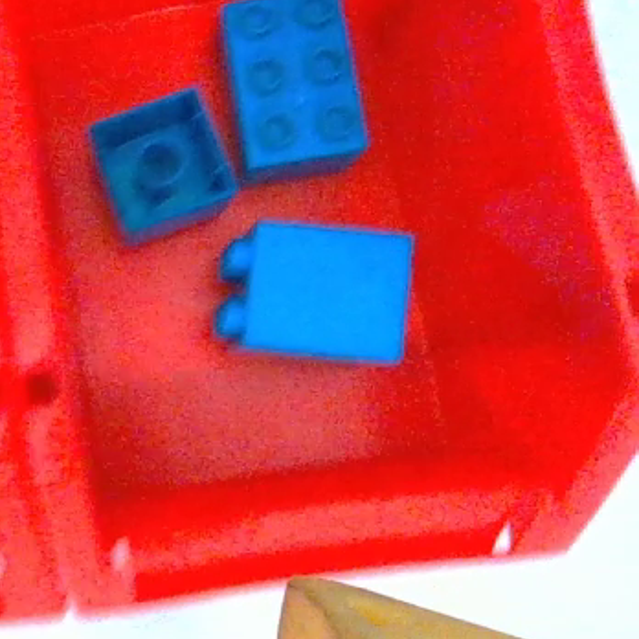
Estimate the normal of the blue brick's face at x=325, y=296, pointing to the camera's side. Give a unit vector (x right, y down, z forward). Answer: [0.26, -0.11, -0.96]
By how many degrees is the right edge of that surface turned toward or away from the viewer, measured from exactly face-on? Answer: away by 16 degrees
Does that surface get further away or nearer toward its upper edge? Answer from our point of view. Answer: further away
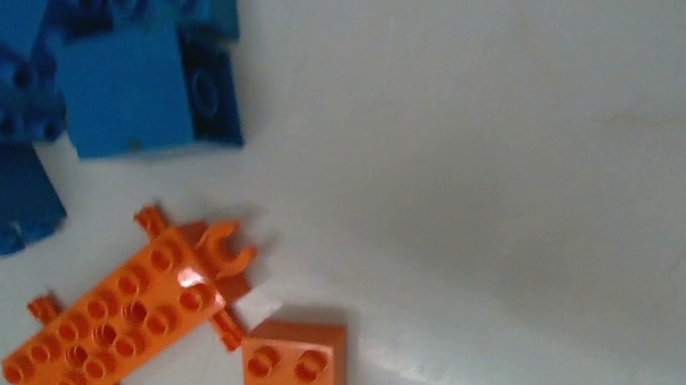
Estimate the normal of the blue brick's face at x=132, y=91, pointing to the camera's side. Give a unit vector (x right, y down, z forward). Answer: [-0.22, 0.05, -0.97]
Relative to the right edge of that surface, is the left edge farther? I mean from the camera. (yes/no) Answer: yes
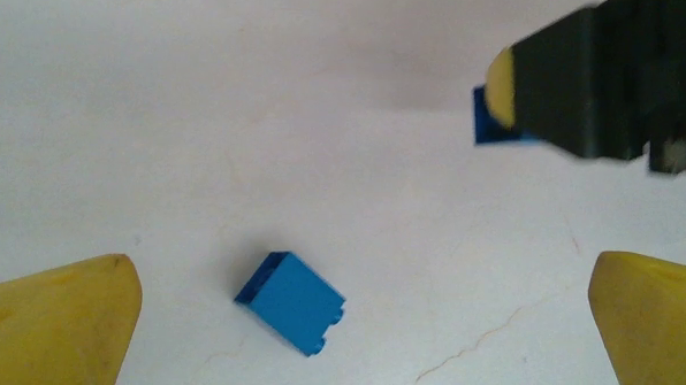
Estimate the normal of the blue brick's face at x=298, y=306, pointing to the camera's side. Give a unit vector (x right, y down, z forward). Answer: [0.41, -0.09, -0.91]
